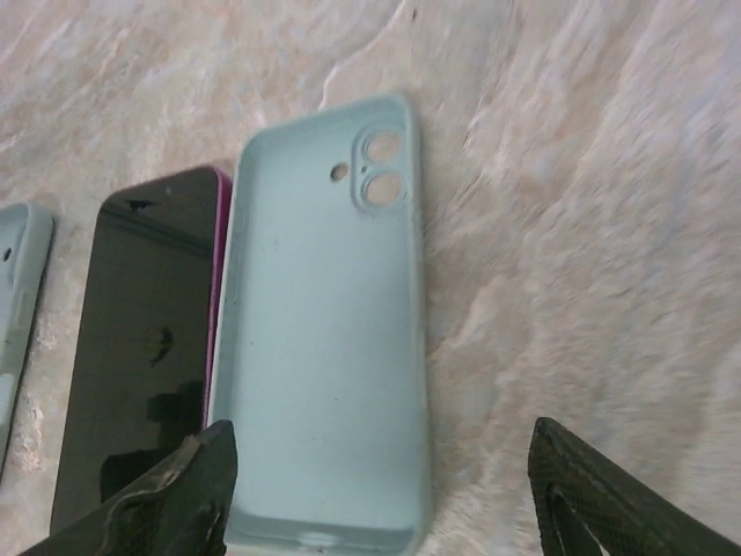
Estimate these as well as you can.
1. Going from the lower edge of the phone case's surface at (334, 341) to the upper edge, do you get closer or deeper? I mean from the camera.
Deeper
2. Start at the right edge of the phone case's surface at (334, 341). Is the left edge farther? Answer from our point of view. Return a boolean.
True
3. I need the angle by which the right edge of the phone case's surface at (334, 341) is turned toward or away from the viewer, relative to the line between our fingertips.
20° toward
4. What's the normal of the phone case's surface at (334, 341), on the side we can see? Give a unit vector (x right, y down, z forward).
(-0.37, -0.28, -0.89)
